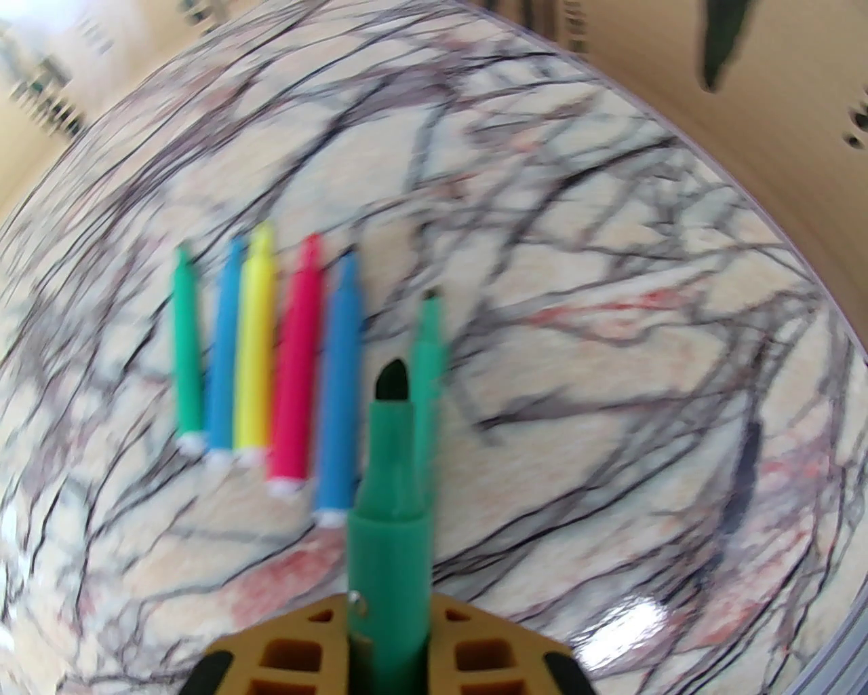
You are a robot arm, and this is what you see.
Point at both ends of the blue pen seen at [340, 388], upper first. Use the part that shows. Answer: [350, 249] and [333, 527]
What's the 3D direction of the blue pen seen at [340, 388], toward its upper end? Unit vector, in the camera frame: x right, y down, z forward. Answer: (0.00, -0.94, 0.35)
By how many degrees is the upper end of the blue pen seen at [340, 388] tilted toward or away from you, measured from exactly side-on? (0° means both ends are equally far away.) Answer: Away from me by 17°.
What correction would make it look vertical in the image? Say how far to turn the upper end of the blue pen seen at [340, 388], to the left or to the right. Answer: Turn it to the left by 4°.
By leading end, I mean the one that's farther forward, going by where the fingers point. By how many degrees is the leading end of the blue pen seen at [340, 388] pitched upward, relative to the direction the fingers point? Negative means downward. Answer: 43
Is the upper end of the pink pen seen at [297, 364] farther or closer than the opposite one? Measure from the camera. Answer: Farther.
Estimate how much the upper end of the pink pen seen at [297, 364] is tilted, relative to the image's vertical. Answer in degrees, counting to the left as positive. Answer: -6
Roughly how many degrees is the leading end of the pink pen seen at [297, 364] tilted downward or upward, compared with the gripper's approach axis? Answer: Upward by 43°.
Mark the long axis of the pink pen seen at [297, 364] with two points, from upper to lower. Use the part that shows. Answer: [315, 233] and [286, 496]
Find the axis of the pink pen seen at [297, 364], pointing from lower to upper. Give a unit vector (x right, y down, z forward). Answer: (0.01, -0.94, 0.35)
